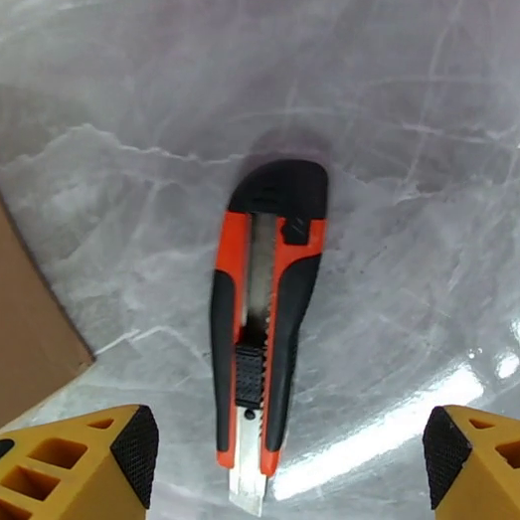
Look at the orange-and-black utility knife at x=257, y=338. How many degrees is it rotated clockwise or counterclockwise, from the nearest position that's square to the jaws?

Clockwise by 7 deg.

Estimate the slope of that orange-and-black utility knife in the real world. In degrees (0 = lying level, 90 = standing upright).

0 deg.

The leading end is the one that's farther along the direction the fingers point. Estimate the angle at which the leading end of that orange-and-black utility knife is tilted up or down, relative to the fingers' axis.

Up by 69 deg.

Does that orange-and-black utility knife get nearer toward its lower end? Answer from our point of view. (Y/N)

N

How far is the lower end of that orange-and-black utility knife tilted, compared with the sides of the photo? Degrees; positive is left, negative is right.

5

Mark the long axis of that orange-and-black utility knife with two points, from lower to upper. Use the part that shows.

x=243, y=513 and x=275, y=156

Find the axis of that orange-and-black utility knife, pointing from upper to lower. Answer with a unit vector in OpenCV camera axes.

x=-0.09, y=0.97, z=0.22

